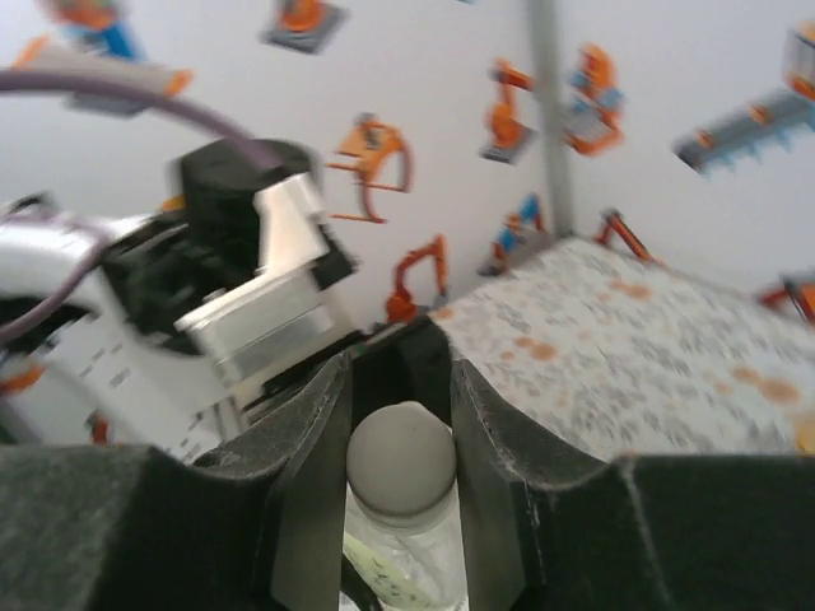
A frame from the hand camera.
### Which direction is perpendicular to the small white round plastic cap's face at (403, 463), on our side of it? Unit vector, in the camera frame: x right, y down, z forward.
(-0.02, -0.64, -0.77)

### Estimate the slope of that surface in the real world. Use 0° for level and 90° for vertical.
22 deg

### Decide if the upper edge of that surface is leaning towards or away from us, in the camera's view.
away from us

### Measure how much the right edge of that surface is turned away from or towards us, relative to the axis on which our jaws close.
1 deg towards us

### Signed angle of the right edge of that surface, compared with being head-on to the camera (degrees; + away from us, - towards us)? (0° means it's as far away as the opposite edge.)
-2

